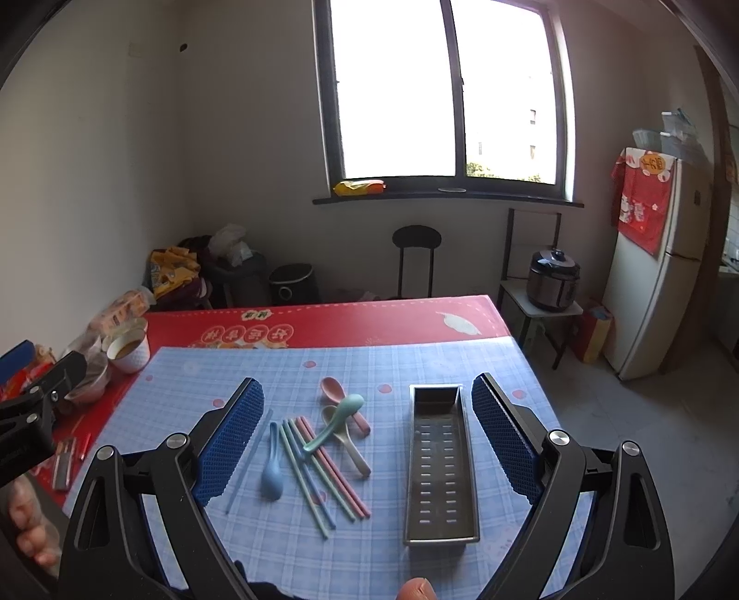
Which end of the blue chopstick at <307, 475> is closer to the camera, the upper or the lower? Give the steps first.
Ends: upper <283, 420>; lower <335, 529>
Axis, lower to upper (right, down, forward): [-0.48, -0.41, 0.77]
Result: Lower
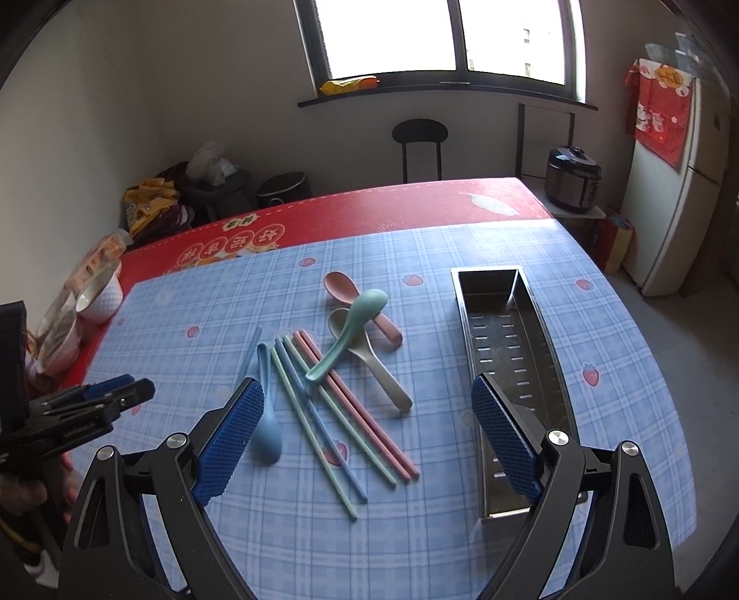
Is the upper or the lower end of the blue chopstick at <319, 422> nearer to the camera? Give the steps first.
Ends: lower <368, 501>; upper <276, 339>
Axis, upper to lower (right, down, forward): [0.53, 0.54, -0.66]
Result: Lower
